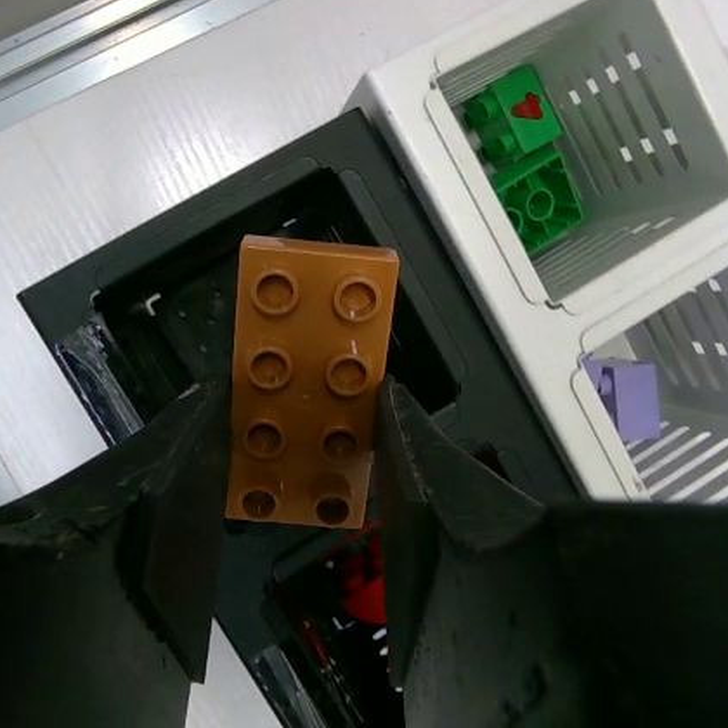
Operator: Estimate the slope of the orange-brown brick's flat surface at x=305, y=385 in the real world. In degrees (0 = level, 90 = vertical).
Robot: 17 deg.
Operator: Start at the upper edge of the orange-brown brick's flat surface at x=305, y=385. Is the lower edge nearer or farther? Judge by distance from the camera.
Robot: Farther.
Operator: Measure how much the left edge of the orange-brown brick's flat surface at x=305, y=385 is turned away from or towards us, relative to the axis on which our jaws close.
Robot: 2 deg towards.
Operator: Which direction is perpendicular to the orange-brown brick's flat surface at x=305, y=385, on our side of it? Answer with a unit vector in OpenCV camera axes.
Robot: x=0.07, y=0.33, z=-0.94
